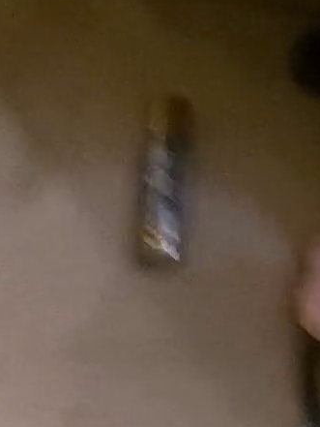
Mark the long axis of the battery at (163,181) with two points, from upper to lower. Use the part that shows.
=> (170,94) and (157,268)
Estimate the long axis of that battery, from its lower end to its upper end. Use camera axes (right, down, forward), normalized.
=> (0.06, -0.96, 0.28)
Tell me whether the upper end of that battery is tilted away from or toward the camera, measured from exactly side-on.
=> Away from the camera
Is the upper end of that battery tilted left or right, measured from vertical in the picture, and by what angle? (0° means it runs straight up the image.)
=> 4 deg right
